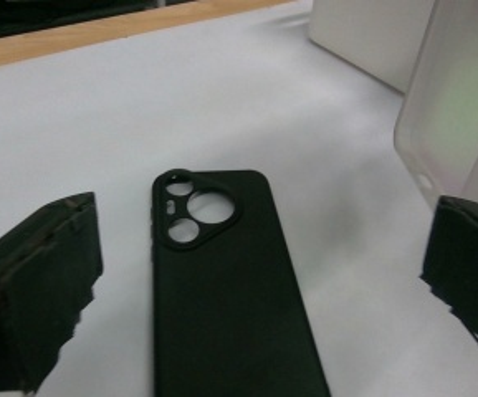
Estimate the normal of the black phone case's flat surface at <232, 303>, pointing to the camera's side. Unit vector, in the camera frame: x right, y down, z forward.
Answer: x=0.11, y=-0.65, z=-0.75
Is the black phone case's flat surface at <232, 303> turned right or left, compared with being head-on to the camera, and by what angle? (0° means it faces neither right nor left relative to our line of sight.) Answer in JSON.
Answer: {"direction": "right", "degrees": 6}
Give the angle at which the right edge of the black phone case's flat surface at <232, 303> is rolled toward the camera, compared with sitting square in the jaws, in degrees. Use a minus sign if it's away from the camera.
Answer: -5
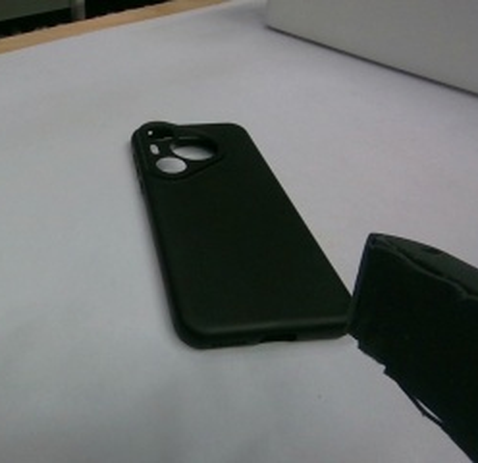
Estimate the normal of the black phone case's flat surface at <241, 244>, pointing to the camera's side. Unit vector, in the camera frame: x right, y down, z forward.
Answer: x=0.20, y=-0.72, z=-0.66
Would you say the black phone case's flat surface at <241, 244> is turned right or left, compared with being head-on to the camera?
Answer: Right.
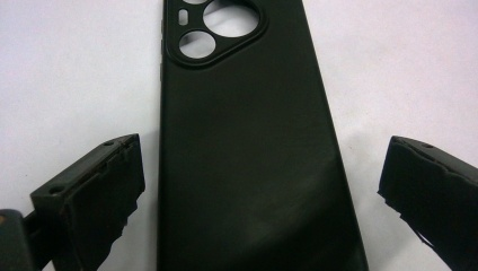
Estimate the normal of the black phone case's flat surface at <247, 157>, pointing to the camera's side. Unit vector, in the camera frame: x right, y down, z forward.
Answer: x=0.05, y=-0.36, z=-0.93
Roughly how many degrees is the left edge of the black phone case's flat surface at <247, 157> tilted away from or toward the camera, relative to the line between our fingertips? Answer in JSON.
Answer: {"direction": "toward", "degrees": 3}
